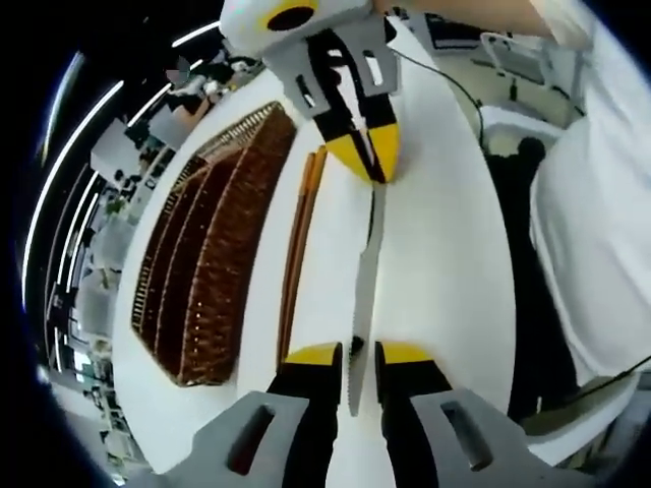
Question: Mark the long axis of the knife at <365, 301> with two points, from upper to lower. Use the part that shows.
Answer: <379, 184> and <347, 415>

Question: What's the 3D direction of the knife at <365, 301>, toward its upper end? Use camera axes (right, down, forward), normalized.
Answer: x=0.19, y=-0.91, z=0.38

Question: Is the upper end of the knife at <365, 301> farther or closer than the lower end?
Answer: Farther.

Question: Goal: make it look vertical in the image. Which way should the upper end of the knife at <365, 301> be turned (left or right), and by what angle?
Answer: Turn it left by 8°.

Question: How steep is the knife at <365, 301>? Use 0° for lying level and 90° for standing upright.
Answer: 1°.

